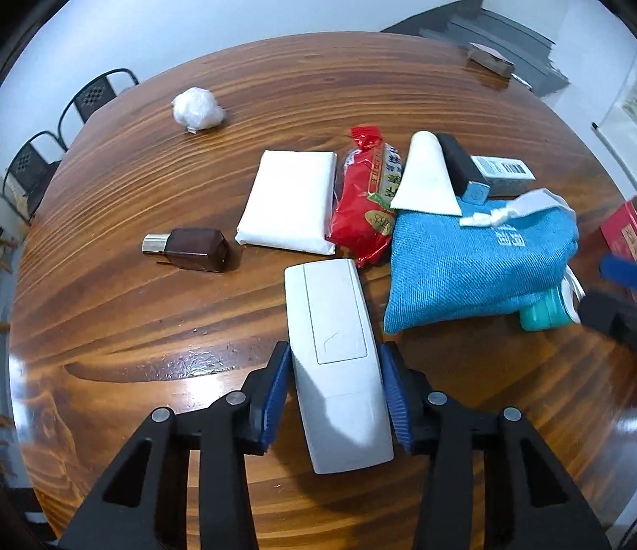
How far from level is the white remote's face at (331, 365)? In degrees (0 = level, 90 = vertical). 4 degrees
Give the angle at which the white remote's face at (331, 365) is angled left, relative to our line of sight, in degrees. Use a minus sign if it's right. 3
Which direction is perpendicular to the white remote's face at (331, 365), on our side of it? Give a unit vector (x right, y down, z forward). (-0.10, -0.39, -0.91)
